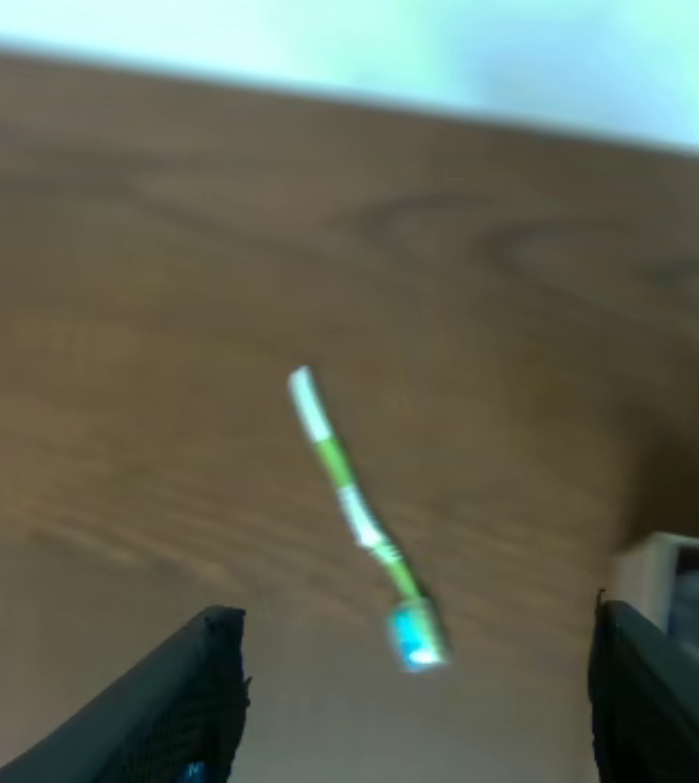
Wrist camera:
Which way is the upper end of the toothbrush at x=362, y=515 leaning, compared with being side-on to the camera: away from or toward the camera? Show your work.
Ends: upper x=288, y=373; lower x=440, y=663
Axis, lower to upper (right, down, forward): x=-0.45, y=-0.81, z=0.38
Result: away

